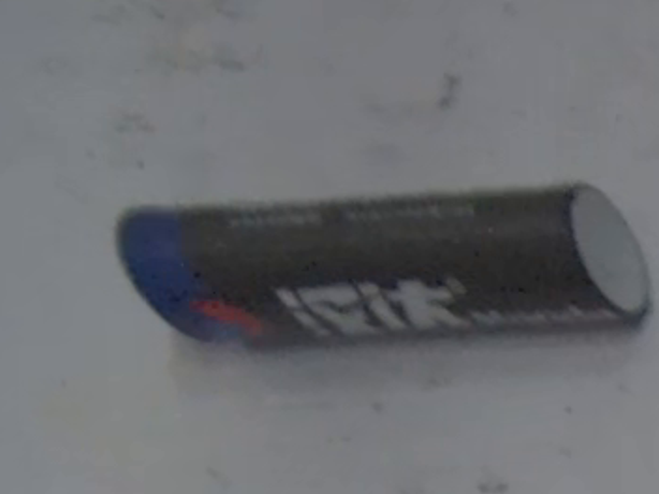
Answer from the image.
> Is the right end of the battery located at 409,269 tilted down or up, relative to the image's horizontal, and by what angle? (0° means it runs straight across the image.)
3° up
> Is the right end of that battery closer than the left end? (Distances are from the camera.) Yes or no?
yes
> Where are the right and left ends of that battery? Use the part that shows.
641,255 and 134,285
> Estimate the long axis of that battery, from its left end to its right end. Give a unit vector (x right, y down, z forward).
[0.73, -0.22, -0.65]
